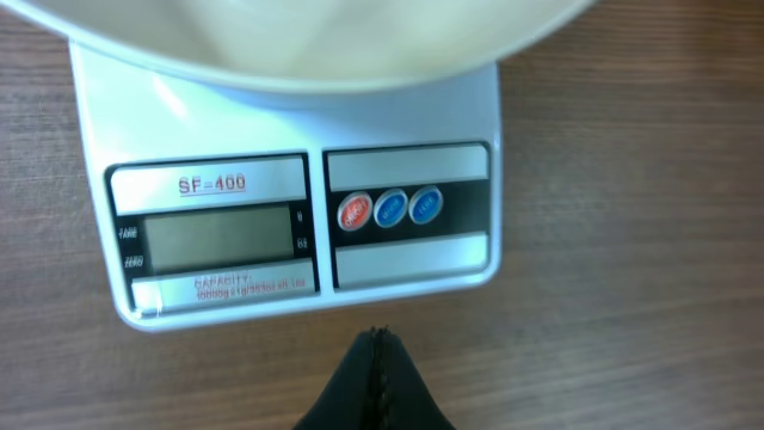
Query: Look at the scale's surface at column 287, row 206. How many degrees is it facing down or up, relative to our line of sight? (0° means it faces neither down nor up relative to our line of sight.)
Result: down by 9°
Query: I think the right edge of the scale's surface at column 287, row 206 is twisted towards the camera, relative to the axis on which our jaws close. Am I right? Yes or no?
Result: no
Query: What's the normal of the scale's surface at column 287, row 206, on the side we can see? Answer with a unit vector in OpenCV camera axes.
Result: [0.21, 0.17, -0.96]
